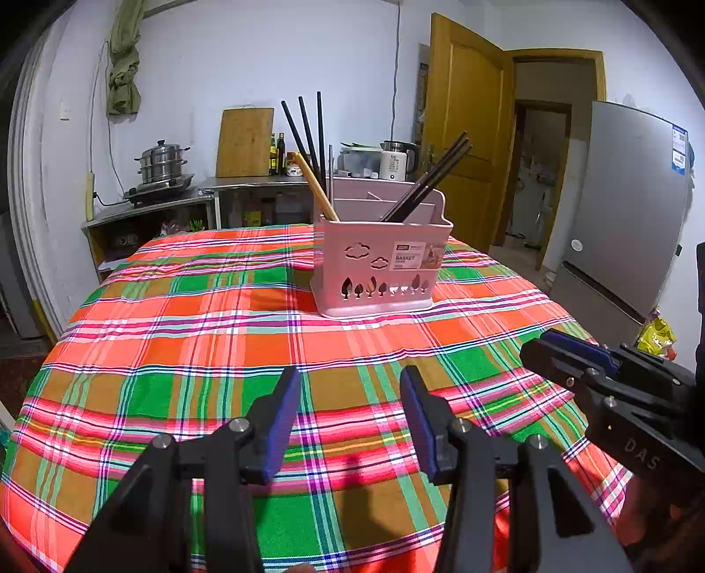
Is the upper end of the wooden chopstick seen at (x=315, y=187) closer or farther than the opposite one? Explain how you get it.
Ends: upper (x=296, y=152); lower (x=334, y=223)
Axis, lower to upper (right, down, forward): [-0.40, -0.73, -0.56]
Result: Closer

